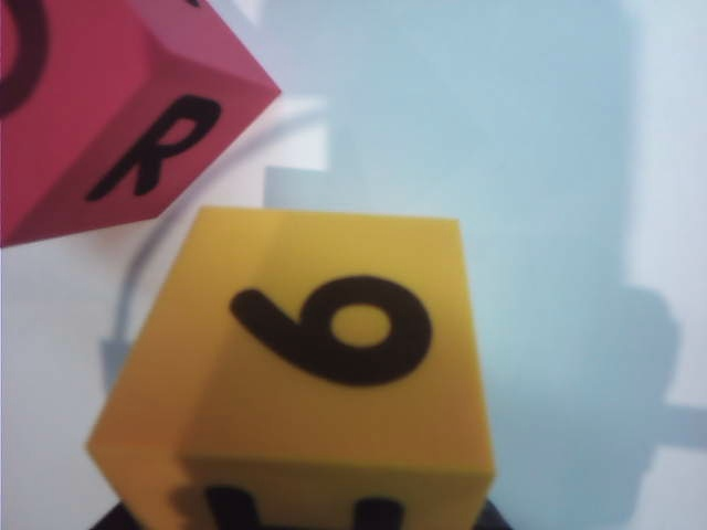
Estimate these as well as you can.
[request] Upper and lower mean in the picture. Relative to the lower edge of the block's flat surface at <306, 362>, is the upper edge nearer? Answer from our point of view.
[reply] No.
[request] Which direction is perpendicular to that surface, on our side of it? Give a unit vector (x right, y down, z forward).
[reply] x=0.02, y=-0.72, z=-0.70
